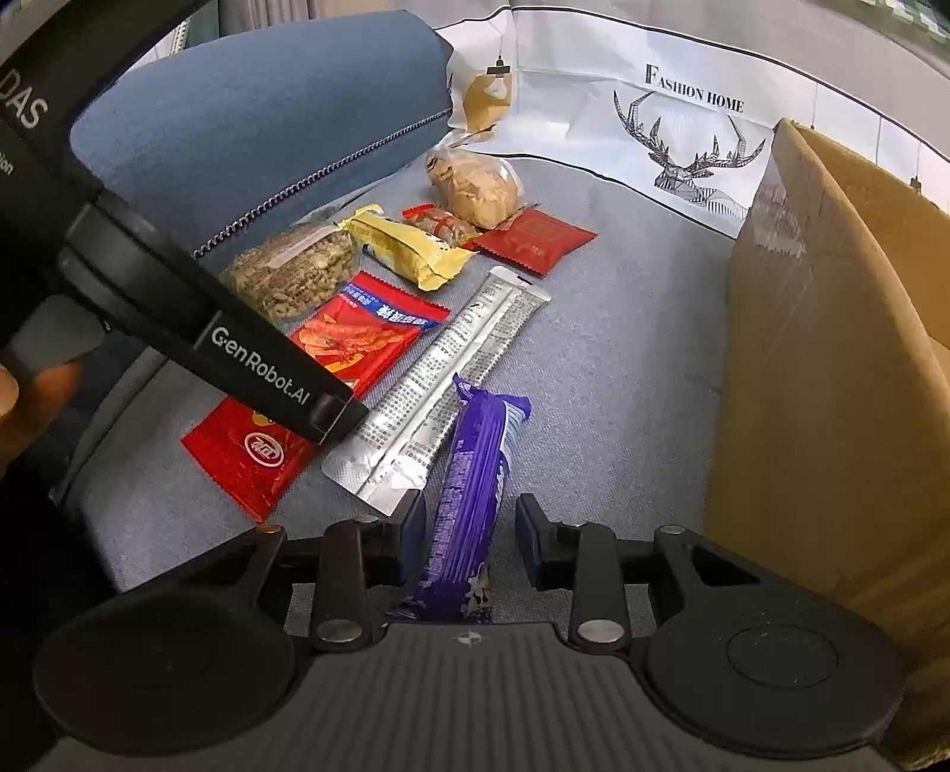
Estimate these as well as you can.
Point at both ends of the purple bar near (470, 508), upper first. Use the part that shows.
(495, 383) and (443, 632)
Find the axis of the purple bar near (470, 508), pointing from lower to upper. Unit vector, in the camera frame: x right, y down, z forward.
x=0.17, y=-0.73, z=0.66
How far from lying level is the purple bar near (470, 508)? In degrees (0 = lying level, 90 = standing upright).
3°
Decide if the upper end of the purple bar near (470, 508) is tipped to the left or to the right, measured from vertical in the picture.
right
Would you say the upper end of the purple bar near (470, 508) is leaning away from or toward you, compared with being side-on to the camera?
away
